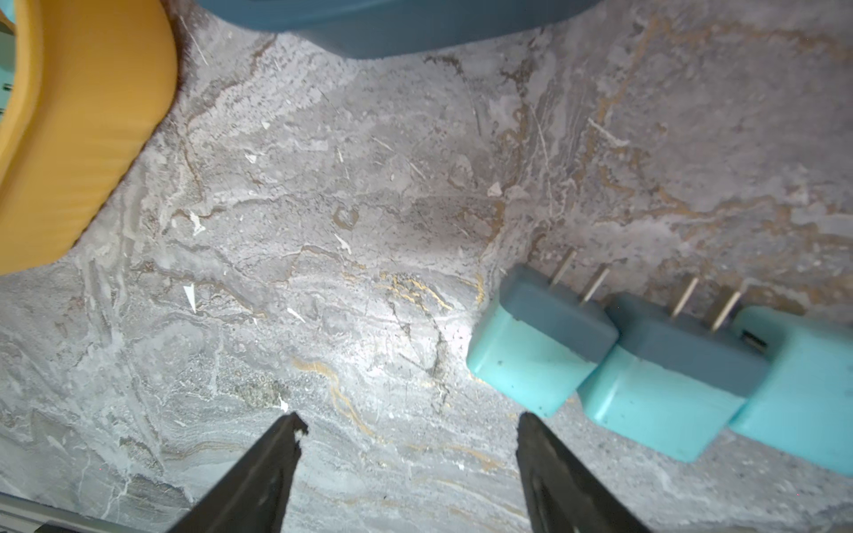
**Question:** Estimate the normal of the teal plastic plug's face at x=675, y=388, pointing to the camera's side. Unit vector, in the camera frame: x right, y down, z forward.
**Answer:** x=-0.28, y=0.27, z=-0.92

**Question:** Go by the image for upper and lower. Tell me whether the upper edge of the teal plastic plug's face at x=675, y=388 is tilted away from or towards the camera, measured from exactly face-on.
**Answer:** Towards

